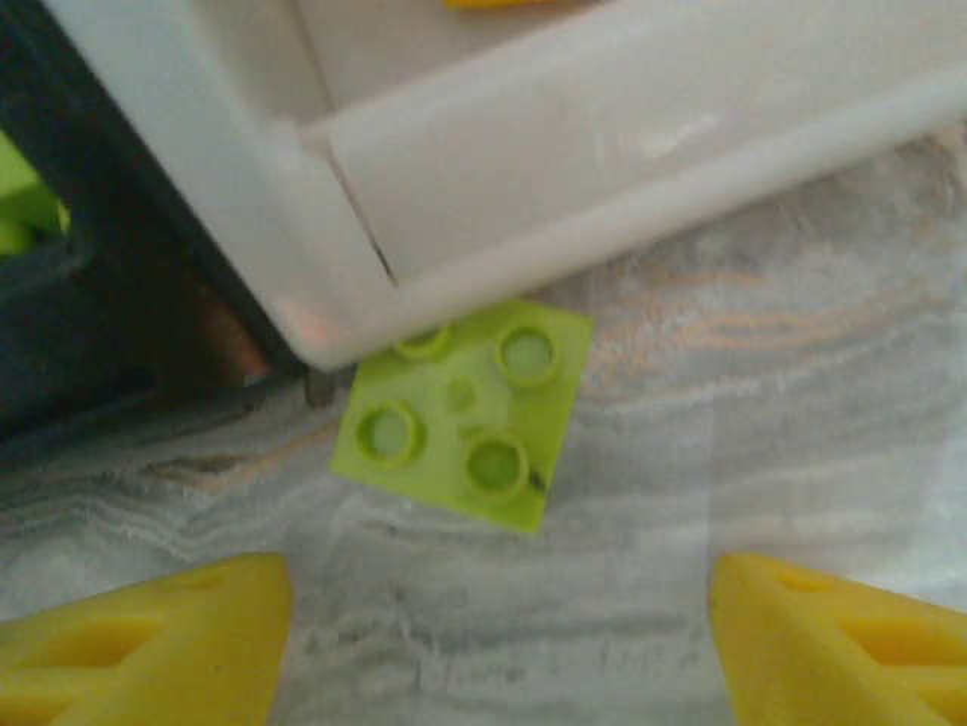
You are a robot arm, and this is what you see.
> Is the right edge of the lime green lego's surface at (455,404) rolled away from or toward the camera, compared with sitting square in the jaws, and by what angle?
6° toward the camera
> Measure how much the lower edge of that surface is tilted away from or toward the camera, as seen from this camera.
3° toward the camera
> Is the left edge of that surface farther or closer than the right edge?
farther
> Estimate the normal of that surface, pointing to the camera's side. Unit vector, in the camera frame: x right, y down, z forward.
[-0.13, -0.12, -0.98]
